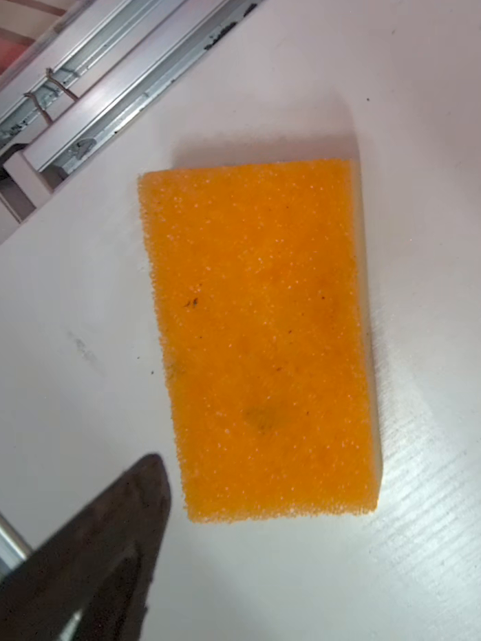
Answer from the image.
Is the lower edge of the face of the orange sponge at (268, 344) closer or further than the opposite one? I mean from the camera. Further.
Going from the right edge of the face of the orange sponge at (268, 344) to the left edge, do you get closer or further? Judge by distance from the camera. Further.
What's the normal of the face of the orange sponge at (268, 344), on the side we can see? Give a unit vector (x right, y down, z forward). (-0.33, 0.34, -0.88)
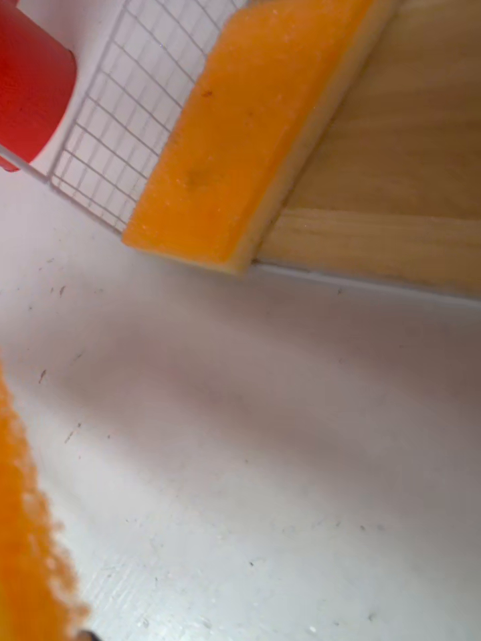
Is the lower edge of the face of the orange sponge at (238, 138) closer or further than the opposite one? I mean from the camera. Closer.
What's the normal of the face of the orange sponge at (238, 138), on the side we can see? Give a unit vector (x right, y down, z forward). (-0.46, -0.32, -0.83)
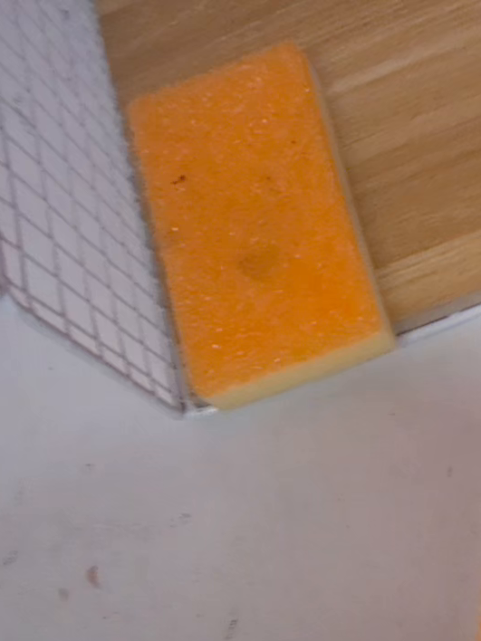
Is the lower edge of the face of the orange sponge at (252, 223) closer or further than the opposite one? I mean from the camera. Closer.
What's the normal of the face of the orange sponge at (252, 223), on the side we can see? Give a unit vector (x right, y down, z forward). (-0.46, -0.44, -0.77)
